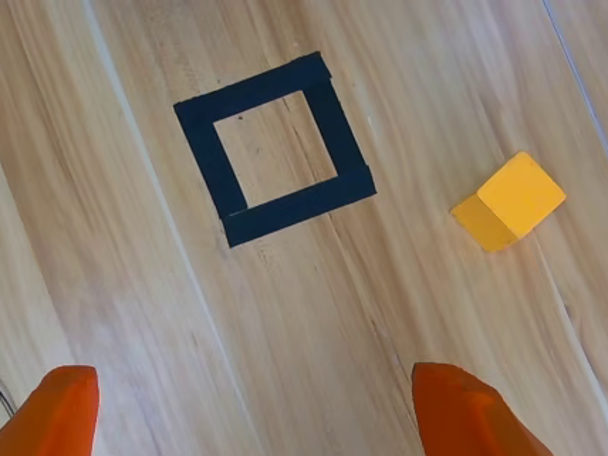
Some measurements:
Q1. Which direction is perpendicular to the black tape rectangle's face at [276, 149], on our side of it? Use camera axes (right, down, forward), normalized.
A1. x=0.13, y=-0.25, z=-0.96

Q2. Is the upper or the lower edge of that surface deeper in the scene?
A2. upper

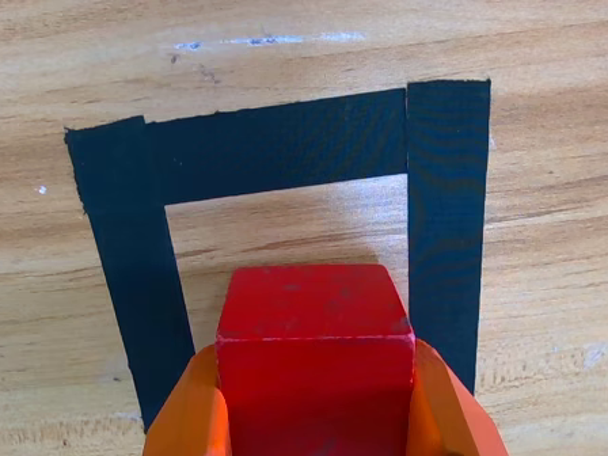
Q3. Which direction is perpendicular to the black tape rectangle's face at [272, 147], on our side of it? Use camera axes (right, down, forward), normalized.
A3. x=0.06, y=0.25, z=-0.97

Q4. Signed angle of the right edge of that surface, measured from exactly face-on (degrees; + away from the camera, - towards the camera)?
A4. 0

